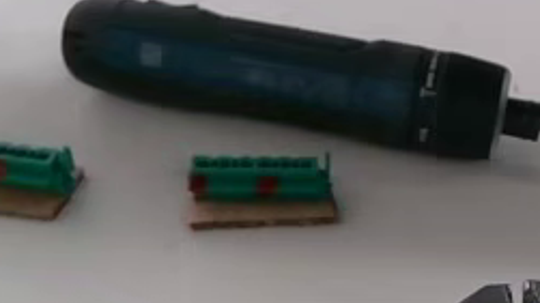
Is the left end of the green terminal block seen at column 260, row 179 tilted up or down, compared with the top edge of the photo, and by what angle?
Down by 1 deg.
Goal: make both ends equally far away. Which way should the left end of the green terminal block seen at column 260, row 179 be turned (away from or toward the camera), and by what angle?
Turn it away from the camera by 2 deg.
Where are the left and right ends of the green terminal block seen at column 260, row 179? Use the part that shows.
column 188, row 180 and column 330, row 178
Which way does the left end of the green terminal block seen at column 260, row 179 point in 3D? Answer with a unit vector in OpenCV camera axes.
(-1.00, 0.02, -0.04)
